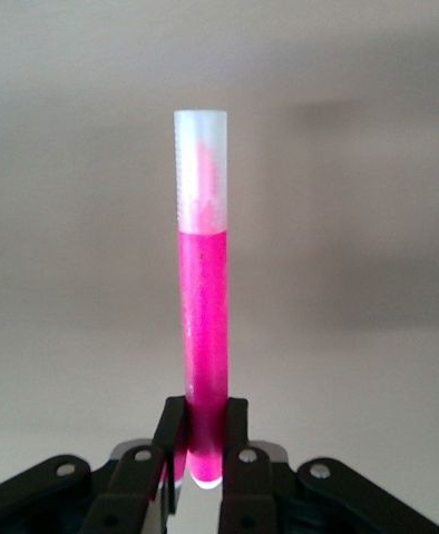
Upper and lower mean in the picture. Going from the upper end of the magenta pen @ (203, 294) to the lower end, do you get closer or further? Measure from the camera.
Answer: further
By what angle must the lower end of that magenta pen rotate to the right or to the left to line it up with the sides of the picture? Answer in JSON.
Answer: {"turn": "left", "degrees": 1}
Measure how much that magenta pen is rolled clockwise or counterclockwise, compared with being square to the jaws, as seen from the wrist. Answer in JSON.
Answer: {"direction": "none", "degrees": 0}
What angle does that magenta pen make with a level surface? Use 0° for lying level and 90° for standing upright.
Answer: 16 degrees
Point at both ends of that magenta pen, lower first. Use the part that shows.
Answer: (208, 488) and (199, 110)
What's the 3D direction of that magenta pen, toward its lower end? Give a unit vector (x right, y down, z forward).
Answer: [0.01, 0.97, 0.24]
